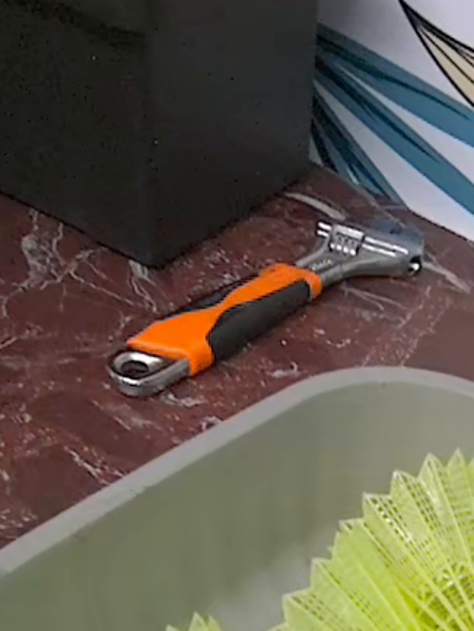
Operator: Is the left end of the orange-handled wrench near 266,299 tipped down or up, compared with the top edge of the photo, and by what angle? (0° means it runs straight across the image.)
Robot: down by 29°
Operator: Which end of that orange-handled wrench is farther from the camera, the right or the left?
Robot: the right end
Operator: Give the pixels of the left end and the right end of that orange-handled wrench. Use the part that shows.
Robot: 115,382 and 414,218
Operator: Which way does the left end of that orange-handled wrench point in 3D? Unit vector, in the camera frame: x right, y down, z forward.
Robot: (-0.67, 0.35, -0.65)
